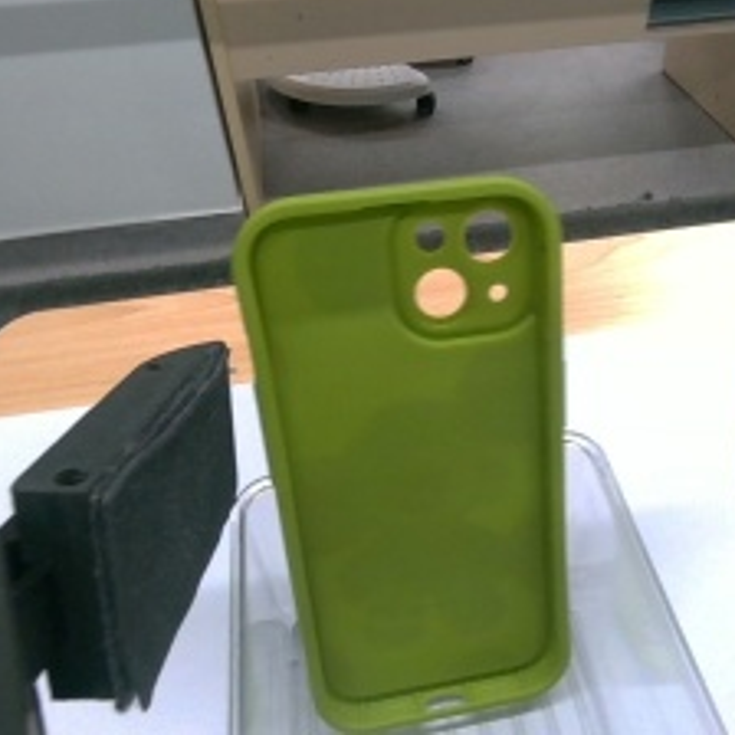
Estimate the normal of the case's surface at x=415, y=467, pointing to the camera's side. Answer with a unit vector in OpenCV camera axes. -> x=0.08, y=0.36, z=-0.93
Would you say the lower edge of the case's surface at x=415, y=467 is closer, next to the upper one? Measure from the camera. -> No.
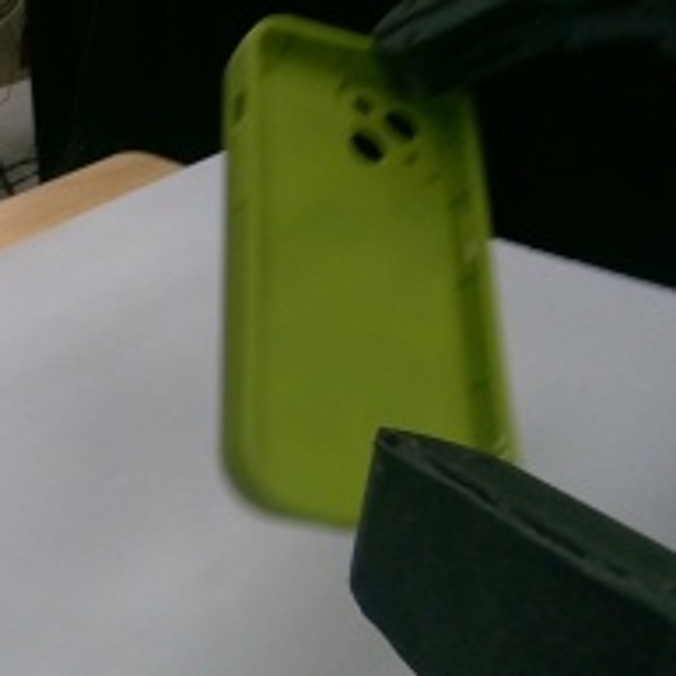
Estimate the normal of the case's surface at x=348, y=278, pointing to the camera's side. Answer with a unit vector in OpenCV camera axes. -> x=0.61, y=-0.41, z=-0.68
